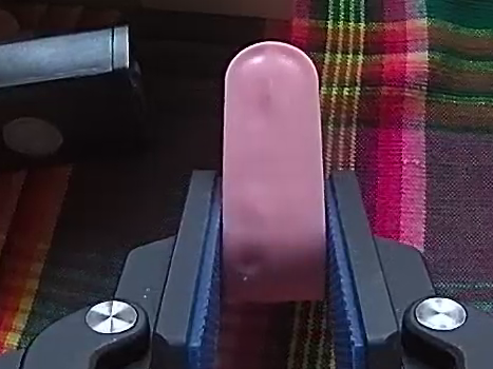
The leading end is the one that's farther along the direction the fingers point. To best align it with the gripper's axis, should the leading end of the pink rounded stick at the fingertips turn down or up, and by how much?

turn it down by 48 deg

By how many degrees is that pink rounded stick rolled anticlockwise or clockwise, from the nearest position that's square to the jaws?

0 deg

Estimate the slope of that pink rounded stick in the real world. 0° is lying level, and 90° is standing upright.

11 deg

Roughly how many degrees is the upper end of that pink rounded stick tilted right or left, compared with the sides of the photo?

0 deg

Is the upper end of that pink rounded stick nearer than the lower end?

no

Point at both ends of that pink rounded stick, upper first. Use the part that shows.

(273, 42) and (274, 302)

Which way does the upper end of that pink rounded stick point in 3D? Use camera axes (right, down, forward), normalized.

(0.01, -0.97, 0.24)

